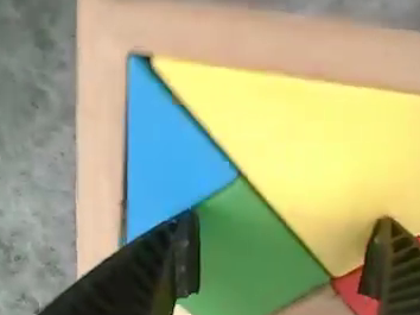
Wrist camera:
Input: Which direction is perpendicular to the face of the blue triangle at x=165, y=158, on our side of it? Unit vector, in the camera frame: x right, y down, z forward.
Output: [-0.11, 0.52, -0.85]
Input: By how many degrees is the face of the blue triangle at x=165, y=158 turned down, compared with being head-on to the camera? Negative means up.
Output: 32
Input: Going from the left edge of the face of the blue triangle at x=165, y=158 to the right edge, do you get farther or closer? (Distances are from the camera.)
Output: Closer.
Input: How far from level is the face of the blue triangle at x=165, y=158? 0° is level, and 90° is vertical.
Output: 5°.
